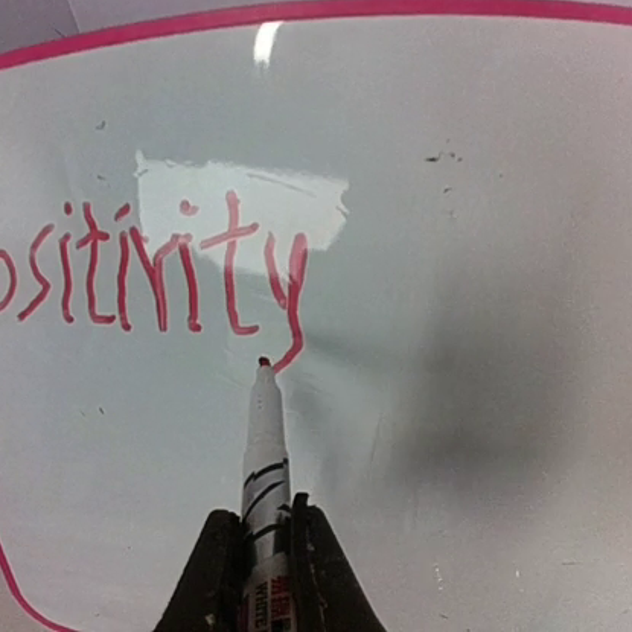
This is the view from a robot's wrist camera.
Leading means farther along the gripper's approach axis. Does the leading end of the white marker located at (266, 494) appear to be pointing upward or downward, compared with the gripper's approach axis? down
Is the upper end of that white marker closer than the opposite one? no
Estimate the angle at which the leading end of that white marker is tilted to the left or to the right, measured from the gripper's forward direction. 0°
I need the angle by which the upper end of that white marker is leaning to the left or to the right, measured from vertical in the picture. 0°
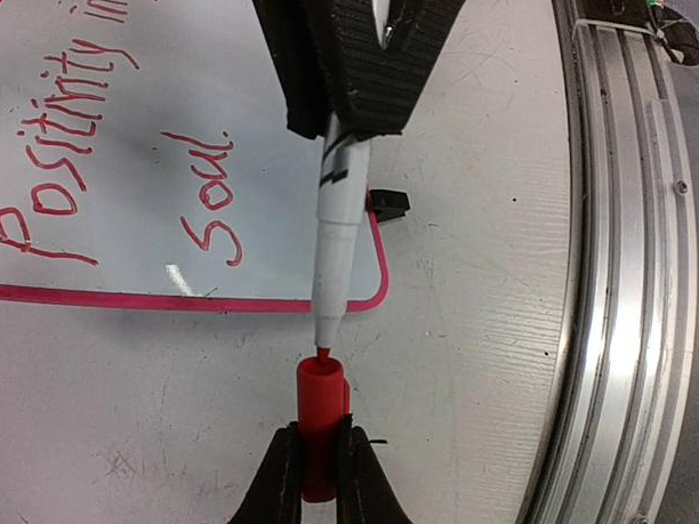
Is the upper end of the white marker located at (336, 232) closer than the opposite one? yes
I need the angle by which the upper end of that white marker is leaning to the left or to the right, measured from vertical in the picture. 6° right
